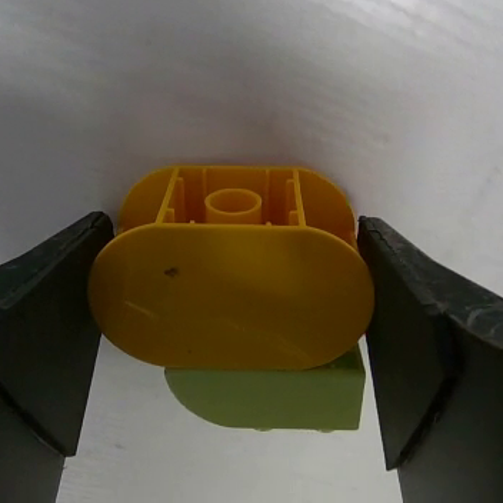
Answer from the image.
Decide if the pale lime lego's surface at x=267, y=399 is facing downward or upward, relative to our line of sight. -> Down.
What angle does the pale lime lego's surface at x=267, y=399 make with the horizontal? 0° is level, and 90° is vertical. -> 7°.
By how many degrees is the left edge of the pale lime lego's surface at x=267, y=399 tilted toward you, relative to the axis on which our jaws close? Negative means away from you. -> 0
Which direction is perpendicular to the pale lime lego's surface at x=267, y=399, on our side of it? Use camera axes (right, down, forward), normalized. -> x=-0.01, y=0.50, z=-0.87
